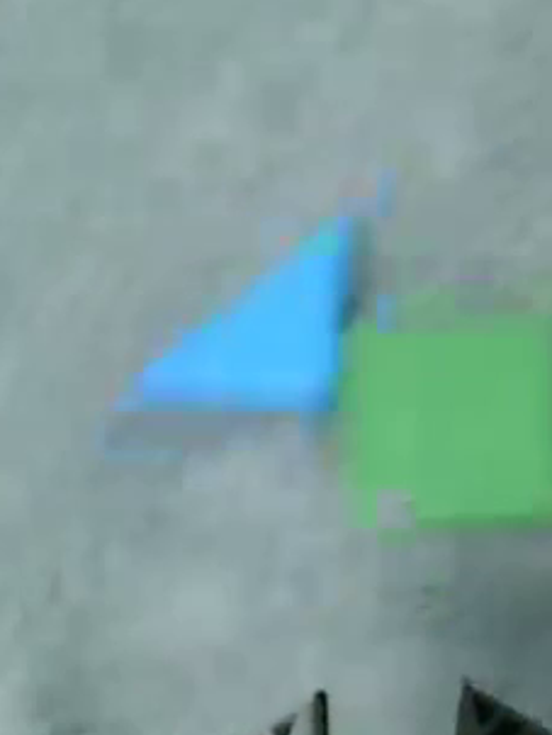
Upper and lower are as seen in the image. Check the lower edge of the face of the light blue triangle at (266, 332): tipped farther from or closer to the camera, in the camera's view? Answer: closer to the camera
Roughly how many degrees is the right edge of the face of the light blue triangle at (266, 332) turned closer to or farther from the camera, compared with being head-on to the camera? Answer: 12° closer to the camera
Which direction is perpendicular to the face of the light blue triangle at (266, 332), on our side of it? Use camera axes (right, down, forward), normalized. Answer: (-0.18, -0.39, -0.90)
